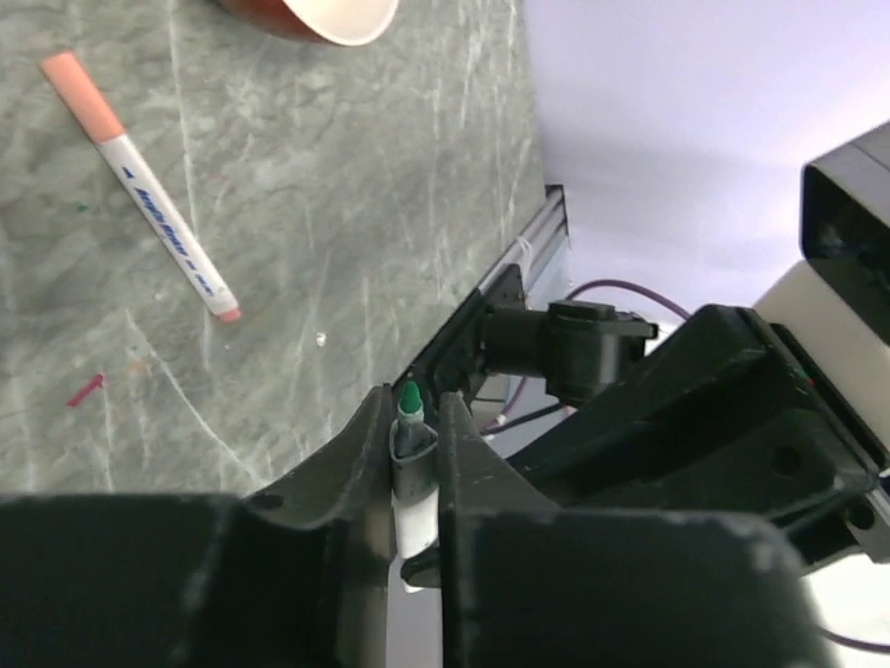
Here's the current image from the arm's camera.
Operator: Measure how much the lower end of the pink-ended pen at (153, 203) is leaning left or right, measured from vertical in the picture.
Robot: 34 degrees right.
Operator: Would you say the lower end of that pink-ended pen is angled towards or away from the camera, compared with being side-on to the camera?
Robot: Away.
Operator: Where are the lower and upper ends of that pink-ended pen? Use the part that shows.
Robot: (234, 321) and (53, 56)
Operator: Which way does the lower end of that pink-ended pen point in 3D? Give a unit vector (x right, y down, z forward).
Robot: (0.28, 0.74, 0.61)
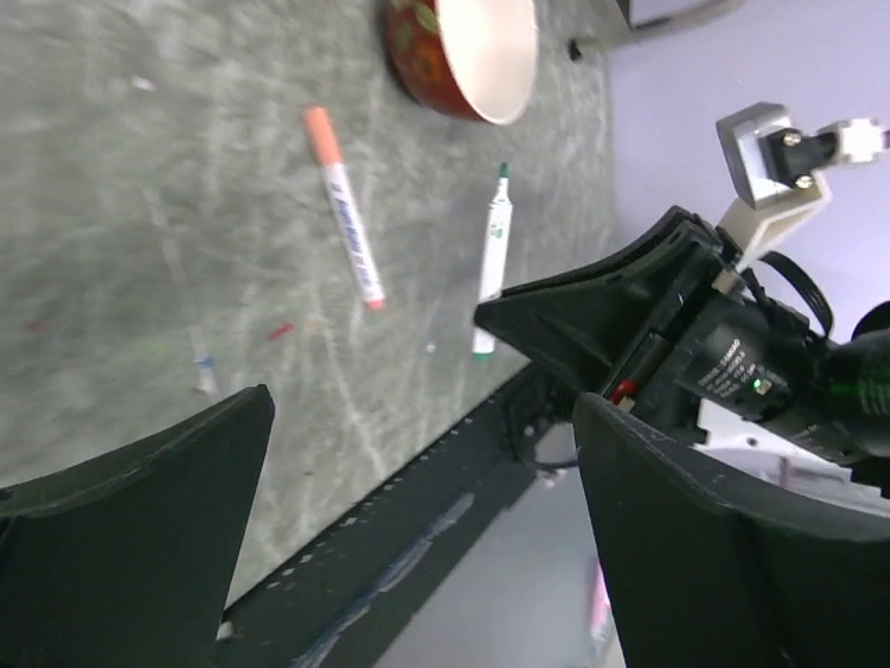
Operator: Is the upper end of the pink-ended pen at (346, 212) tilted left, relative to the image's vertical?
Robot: Yes.
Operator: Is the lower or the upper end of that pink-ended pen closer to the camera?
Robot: Upper.
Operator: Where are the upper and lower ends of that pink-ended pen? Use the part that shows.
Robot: (313, 107) and (377, 309)
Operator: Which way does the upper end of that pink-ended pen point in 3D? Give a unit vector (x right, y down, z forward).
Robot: (-0.23, -0.87, -0.44)
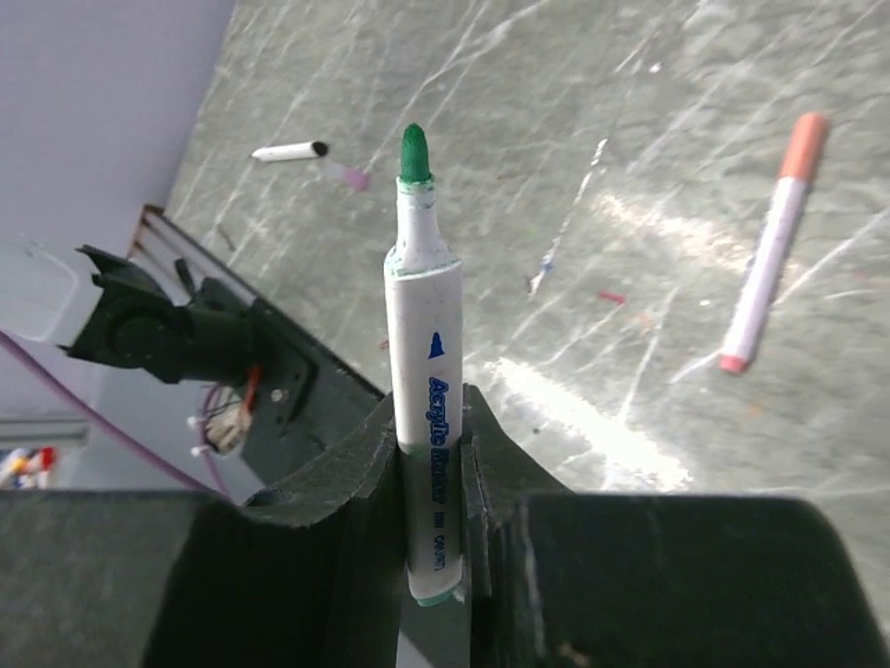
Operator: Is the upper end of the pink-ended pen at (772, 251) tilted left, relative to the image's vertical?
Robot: No.
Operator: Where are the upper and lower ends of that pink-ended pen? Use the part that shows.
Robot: (817, 113) and (732, 373)
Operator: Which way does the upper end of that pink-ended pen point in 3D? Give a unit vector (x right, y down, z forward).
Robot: (0.28, -0.96, -0.08)
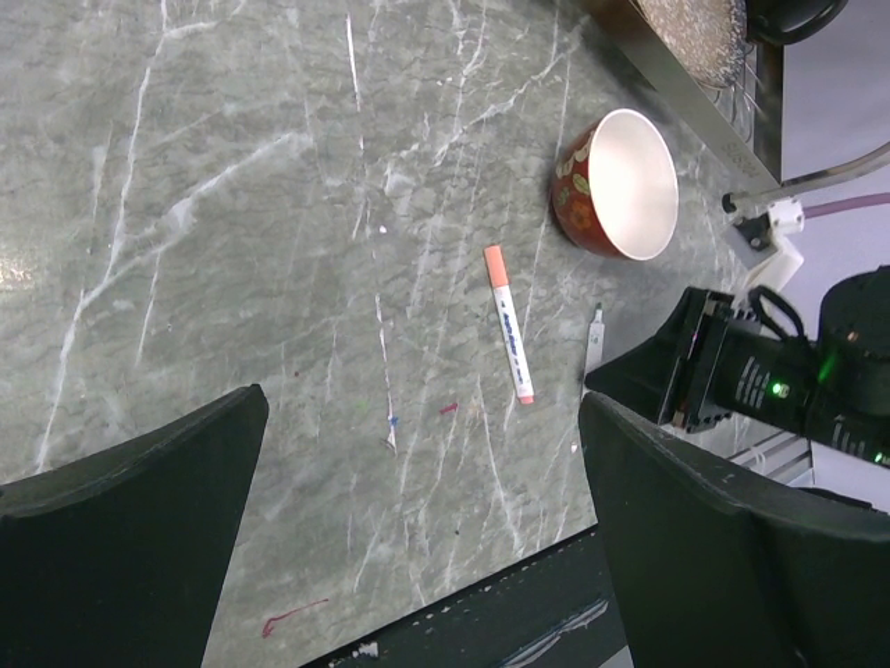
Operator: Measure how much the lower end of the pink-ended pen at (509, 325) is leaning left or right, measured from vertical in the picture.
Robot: 13 degrees right.
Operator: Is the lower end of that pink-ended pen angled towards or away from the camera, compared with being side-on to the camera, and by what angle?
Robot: 8 degrees away.
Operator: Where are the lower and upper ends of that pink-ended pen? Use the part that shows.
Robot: (527, 403) and (491, 247)
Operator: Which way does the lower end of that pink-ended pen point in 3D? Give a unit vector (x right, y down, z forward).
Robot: (0.24, 0.96, 0.13)
